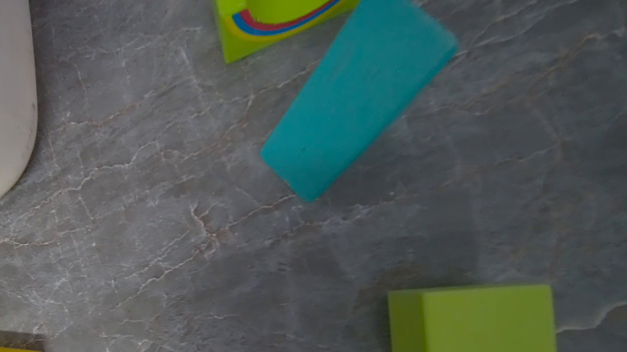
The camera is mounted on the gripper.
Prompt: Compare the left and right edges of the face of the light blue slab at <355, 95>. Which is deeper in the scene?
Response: the left edge

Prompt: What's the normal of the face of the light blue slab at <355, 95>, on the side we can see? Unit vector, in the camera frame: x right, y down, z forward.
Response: (-0.39, 0.25, -0.89)

